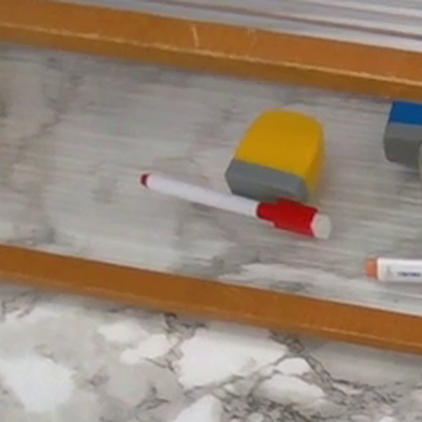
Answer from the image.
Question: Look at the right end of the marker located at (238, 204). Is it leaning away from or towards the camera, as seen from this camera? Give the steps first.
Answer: Ends: right (331, 226); left (140, 180)
Axis, left to right (right, down, forward): x=0.86, y=0.19, z=-0.48
Result: towards the camera

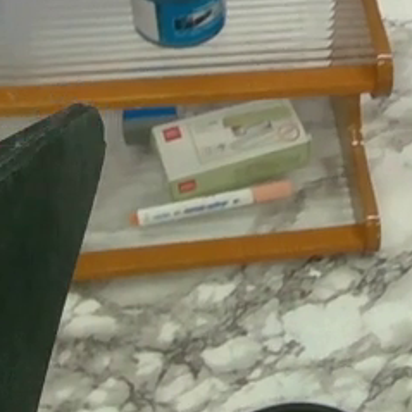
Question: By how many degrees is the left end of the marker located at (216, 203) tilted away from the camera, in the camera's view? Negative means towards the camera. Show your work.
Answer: Ends: left (133, 220); right (296, 186)
Axis, right to left (right, down, forward): x=-0.98, y=0.18, z=-0.06
Result: -4

